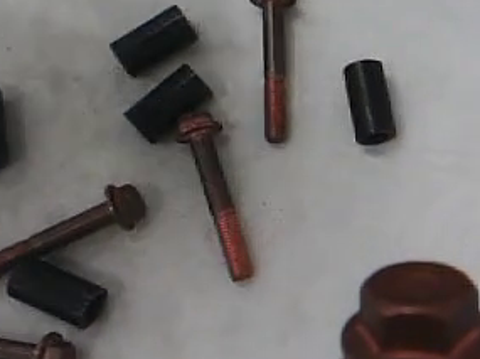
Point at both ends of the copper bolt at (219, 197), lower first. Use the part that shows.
(245, 279) and (194, 113)

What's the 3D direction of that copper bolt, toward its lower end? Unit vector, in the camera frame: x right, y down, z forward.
x=0.28, y=0.92, z=-0.28

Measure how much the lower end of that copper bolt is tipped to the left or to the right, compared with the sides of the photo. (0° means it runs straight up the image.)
17° right

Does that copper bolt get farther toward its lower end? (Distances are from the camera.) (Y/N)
N

